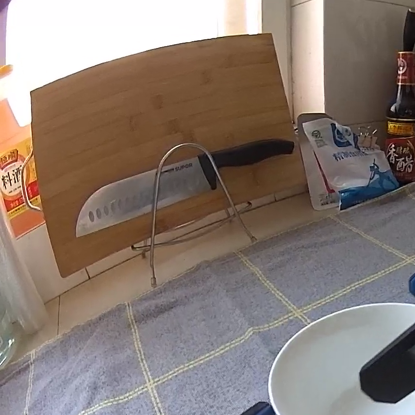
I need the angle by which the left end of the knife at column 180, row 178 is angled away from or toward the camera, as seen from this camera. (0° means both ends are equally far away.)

7° toward the camera

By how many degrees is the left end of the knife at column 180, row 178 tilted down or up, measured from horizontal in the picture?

22° down

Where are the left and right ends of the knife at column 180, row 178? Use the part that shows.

column 73, row 229 and column 293, row 142

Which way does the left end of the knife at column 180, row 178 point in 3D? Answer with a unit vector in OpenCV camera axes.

x=-0.93, y=0.34, z=-0.16

